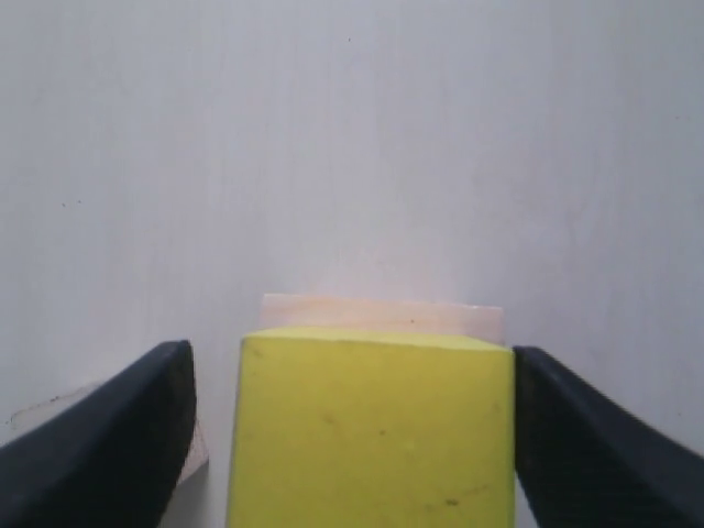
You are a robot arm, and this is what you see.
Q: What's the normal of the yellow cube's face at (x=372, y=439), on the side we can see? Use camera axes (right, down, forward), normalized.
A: [-0.06, -0.14, -0.99]
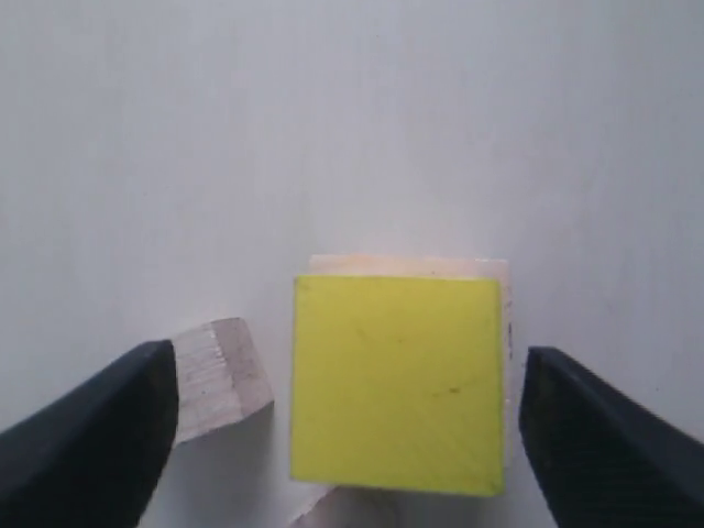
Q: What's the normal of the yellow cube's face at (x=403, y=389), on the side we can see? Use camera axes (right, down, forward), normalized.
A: [-0.13, -0.05, -0.99]
